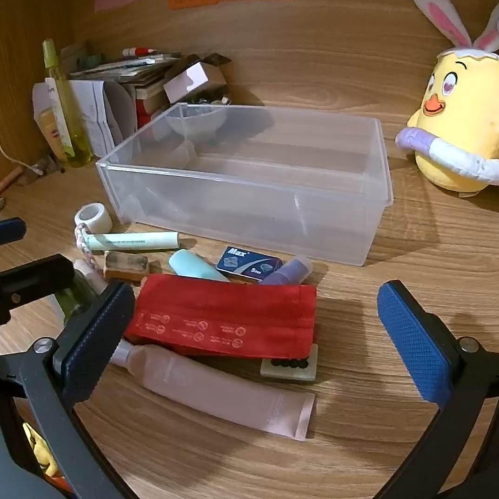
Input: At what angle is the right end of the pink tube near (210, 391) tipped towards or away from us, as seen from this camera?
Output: towards by 11 degrees
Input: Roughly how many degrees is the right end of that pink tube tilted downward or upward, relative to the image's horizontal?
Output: down by 20 degrees
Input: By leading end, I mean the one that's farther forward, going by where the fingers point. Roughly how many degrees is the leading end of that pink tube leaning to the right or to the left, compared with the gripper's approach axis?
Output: left by 75 degrees
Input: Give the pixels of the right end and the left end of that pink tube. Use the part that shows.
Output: (311, 418) and (115, 349)
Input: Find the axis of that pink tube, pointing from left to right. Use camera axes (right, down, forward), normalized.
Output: x=0.95, y=0.24, z=-0.20
